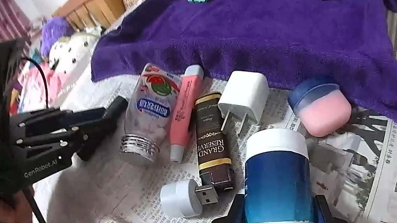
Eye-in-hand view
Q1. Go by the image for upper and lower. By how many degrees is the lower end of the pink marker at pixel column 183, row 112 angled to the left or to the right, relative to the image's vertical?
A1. Left by 12°.

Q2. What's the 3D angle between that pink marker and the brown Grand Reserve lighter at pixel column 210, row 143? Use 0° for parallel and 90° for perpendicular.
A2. 16°.

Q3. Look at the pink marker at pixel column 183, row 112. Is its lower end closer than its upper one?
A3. Yes.

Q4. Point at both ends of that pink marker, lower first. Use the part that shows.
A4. column 175, row 162 and column 195, row 64

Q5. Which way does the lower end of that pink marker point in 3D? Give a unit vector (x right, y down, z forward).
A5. x=-0.15, y=0.86, z=-0.49

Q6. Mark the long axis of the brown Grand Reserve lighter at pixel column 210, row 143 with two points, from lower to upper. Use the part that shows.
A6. column 219, row 191 and column 205, row 94

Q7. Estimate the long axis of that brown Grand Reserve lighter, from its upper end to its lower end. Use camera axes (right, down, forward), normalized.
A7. x=0.07, y=0.78, z=-0.63

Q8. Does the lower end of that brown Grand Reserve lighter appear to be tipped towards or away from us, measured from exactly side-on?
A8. Towards.

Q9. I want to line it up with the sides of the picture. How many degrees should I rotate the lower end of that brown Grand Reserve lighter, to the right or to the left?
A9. Turn it left by 8°.

